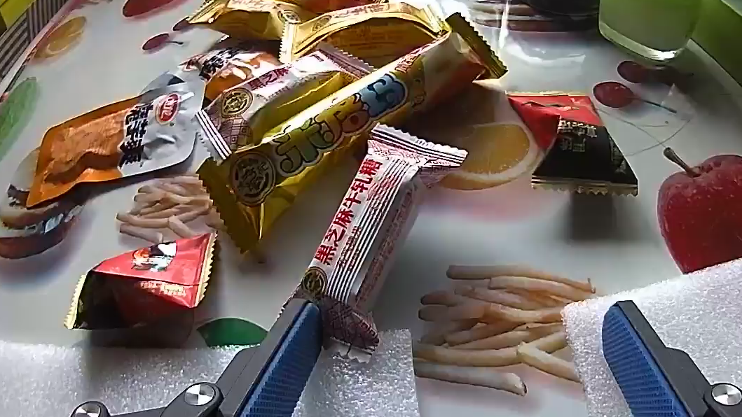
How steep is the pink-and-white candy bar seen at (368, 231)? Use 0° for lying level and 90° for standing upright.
13°

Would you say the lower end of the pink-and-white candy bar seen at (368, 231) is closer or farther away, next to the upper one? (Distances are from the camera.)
closer

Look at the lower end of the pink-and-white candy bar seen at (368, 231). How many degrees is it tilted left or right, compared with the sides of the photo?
25° left

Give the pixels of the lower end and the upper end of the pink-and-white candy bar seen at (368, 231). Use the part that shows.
(322, 335) and (417, 128)

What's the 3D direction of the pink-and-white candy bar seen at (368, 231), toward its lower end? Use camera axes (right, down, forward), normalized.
[-0.42, 0.87, -0.27]

